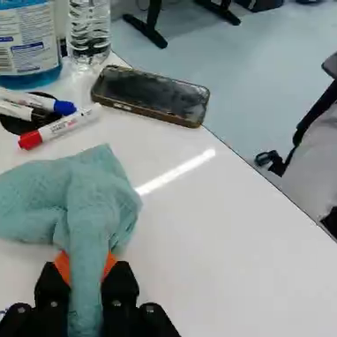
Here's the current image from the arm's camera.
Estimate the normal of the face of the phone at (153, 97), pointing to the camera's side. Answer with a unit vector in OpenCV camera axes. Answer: (0.32, -0.59, -0.74)
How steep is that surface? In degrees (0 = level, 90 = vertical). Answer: 1 degree
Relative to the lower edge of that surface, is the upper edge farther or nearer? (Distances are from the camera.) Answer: Farther
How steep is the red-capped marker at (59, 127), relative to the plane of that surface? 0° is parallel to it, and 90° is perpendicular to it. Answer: 1 degree
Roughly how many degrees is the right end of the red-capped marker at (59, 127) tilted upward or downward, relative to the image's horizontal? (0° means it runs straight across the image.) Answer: 24 degrees up
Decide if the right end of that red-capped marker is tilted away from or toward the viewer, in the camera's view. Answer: Away
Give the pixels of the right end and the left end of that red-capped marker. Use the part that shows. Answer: (101, 108) and (19, 146)
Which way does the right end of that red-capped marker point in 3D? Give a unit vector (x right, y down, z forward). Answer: (0.71, -0.39, 0.59)
